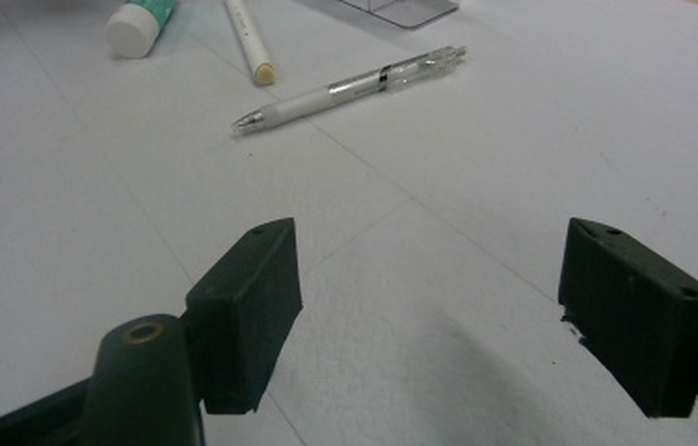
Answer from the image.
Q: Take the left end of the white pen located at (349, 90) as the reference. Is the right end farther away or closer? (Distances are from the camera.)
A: Farther away.
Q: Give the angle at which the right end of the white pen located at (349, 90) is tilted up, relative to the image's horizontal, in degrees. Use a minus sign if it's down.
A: 18
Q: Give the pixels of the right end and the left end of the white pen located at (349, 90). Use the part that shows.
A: (465, 53) and (233, 128)
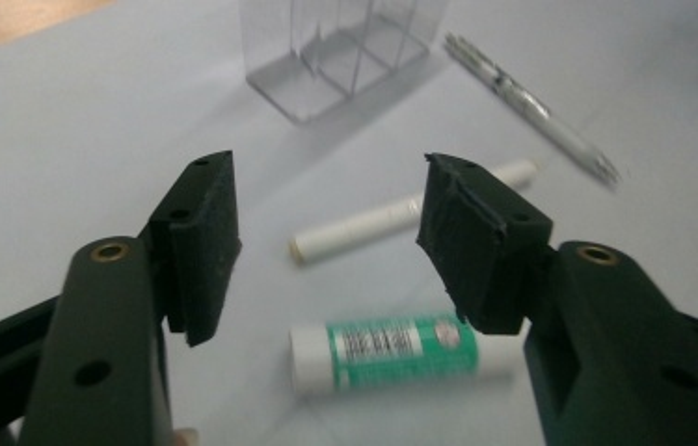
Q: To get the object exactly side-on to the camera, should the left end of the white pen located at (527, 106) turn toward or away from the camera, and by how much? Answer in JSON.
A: {"turn": "toward", "degrees": 18}
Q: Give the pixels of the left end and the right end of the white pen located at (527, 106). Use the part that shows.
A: (446, 37) and (617, 181)
